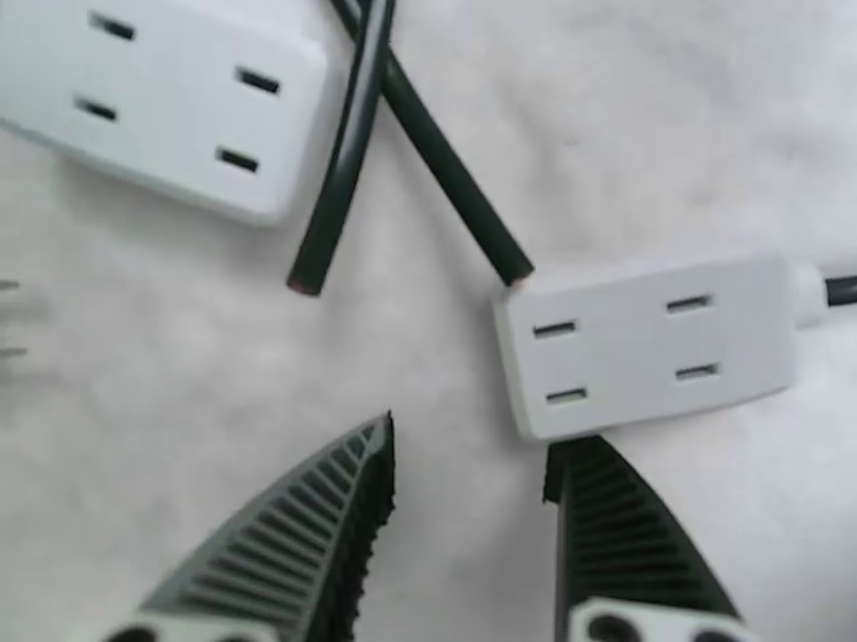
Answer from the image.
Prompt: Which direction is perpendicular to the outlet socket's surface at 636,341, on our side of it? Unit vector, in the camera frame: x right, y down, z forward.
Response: x=-0.02, y=0.33, z=-0.95

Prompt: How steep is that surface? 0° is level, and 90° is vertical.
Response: 3°

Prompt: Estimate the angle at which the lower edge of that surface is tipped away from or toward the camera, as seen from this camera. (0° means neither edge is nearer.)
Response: Away from the camera by 22°

